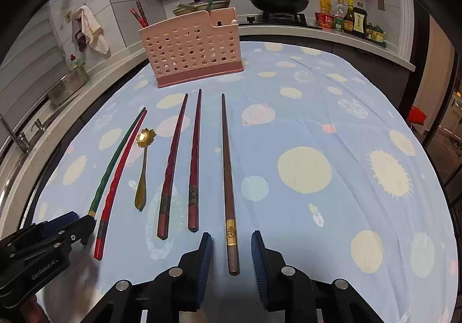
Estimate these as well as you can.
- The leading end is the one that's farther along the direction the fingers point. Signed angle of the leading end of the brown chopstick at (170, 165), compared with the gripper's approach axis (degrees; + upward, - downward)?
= 42
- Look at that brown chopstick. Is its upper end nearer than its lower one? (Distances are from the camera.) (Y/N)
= N
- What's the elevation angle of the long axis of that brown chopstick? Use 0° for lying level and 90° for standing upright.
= 1 degree.
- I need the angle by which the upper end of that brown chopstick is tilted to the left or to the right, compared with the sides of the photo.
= Right by 10 degrees.
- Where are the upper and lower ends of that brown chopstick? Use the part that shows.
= (187, 93) and (161, 239)
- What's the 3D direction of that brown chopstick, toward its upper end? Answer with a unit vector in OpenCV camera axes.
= x=-0.08, y=-0.72, z=0.69
